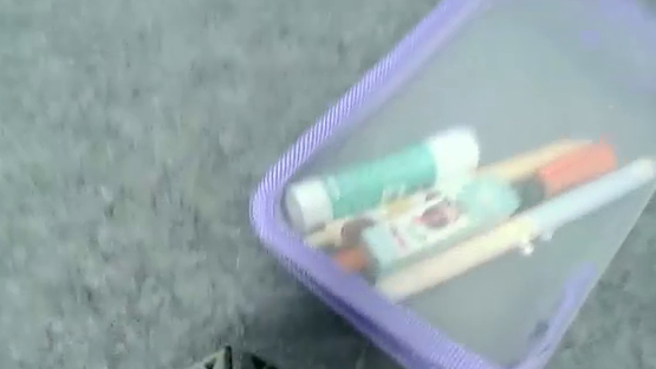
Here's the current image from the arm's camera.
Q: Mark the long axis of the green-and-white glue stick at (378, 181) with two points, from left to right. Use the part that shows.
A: (287, 214) and (479, 145)
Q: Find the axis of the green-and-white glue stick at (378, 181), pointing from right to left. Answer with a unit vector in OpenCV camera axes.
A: (-0.89, 0.30, -0.34)
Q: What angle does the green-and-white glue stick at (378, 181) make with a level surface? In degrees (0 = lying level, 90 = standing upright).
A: 1 degree
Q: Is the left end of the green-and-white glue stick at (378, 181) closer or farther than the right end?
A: closer
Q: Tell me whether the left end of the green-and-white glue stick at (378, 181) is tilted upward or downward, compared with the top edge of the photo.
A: down
